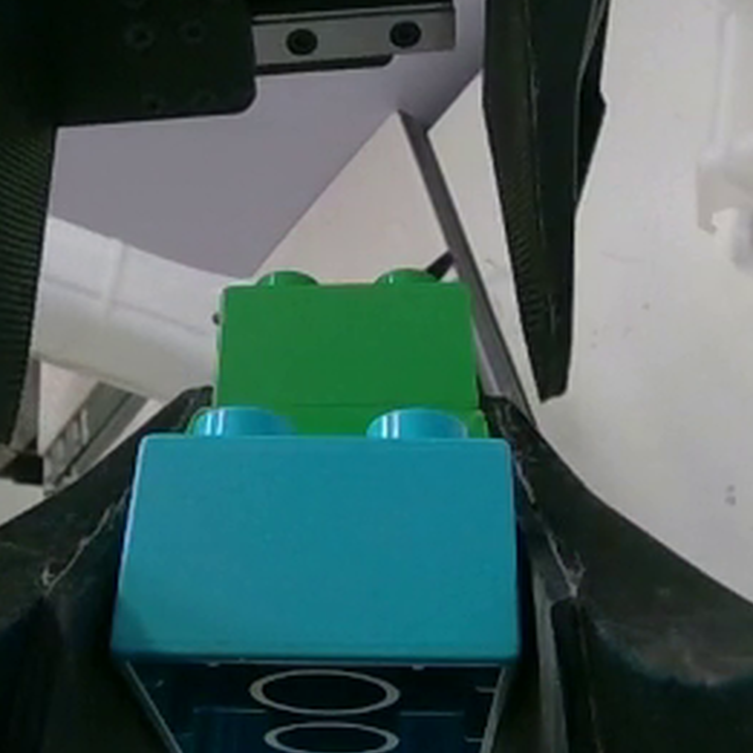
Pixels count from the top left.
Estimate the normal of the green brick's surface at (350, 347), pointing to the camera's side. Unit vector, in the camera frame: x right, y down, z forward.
(-0.01, -0.59, -0.81)
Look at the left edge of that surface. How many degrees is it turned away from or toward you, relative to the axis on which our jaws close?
0 degrees
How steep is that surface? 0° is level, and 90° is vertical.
51 degrees
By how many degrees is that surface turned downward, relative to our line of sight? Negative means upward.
-38
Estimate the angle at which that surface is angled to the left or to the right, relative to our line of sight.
2 degrees left
